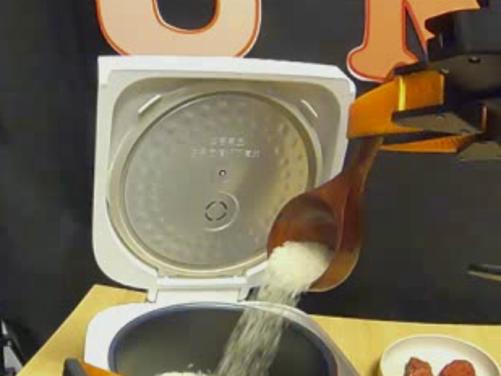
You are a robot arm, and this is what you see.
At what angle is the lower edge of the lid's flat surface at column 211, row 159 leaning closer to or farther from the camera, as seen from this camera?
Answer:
Farther from the camera by 25°
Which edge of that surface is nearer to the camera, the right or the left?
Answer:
The left edge
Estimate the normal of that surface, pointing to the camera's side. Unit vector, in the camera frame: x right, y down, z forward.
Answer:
(0.21, 0.47, -0.86)
